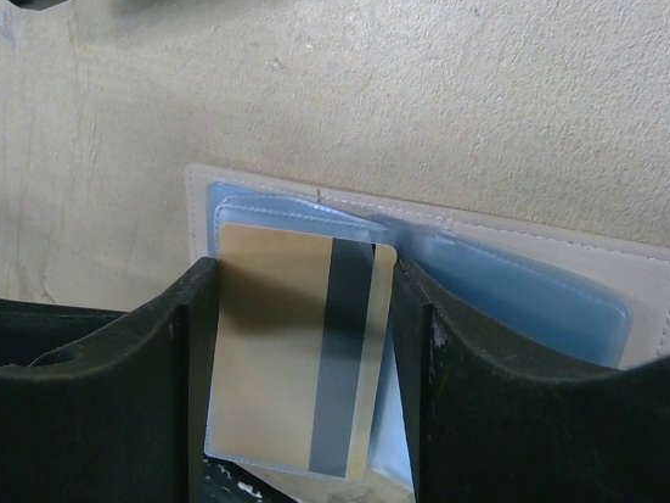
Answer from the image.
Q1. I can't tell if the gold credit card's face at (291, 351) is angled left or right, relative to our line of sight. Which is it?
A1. Left

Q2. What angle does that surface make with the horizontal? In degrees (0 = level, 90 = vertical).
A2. 19°

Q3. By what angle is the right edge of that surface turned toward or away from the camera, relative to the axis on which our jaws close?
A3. 10° toward

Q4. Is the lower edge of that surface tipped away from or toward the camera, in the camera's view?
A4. Away

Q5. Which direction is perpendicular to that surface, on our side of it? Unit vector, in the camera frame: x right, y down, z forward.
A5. [-0.12, 0.35, -0.93]

